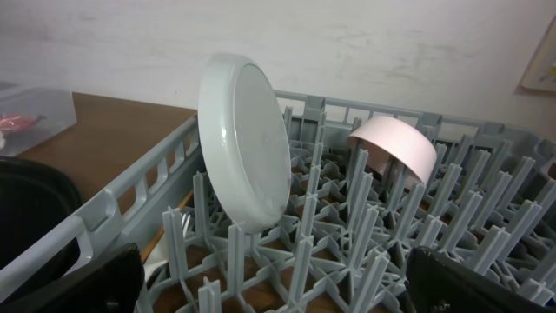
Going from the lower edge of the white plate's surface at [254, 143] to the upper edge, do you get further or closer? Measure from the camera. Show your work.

Normal (right, down, forward): x=0.95, y=-0.12, z=-0.30
Result: further

